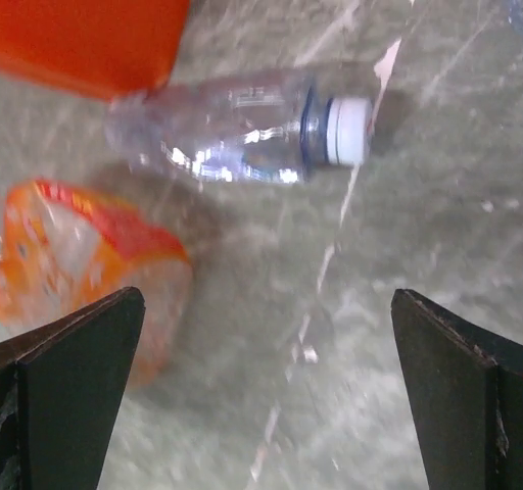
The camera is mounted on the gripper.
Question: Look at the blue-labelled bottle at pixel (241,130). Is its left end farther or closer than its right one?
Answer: Farther.

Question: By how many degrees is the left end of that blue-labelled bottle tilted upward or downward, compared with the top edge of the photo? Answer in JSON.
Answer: {"direction": "down", "degrees": 3}

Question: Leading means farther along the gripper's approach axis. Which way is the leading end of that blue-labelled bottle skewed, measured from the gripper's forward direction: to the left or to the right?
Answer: Left.

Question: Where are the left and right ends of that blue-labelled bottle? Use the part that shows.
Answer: (107,138) and (371,123)

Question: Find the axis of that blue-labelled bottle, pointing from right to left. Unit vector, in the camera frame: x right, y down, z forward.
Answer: [-0.86, -0.08, 0.51]

